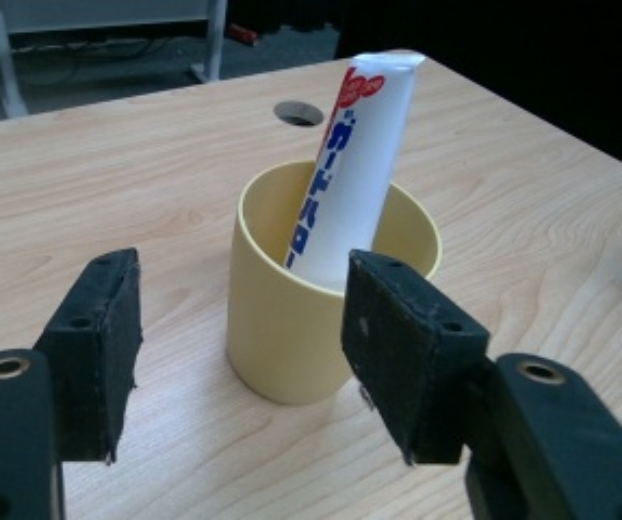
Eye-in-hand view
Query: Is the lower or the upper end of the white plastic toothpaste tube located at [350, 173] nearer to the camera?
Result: the upper end
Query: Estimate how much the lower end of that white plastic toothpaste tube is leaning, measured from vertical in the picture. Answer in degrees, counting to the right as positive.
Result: -20
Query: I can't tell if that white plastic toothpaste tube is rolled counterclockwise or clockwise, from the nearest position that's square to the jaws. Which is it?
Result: clockwise
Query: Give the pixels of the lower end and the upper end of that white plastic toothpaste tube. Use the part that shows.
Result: [311, 282] and [394, 48]
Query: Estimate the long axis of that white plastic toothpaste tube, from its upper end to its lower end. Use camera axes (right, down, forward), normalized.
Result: x=-0.30, y=0.89, z=0.35
